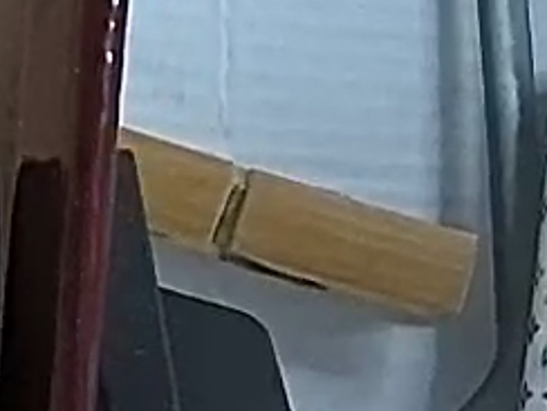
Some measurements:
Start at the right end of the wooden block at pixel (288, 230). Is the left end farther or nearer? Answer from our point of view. Nearer.
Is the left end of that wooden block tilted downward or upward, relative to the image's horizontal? Up.
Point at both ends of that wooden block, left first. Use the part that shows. (109, 166) and (468, 291)
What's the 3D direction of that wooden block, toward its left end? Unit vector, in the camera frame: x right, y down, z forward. [-0.92, -0.34, -0.19]
